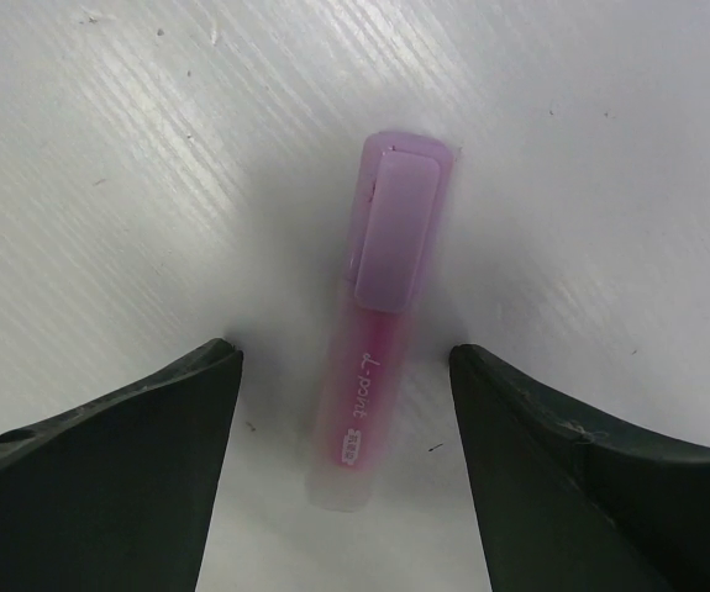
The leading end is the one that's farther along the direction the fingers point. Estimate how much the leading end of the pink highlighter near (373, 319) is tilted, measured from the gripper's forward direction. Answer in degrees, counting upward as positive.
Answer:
64
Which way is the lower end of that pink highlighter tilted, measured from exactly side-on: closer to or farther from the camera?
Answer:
farther from the camera
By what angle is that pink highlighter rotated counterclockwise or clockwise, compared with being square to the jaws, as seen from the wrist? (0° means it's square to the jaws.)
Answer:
10° clockwise
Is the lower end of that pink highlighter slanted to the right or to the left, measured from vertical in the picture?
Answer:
to the left
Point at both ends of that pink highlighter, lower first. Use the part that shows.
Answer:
(333, 509) and (411, 134)
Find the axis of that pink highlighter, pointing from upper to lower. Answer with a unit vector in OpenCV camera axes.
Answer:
[-0.17, 0.90, 0.40]
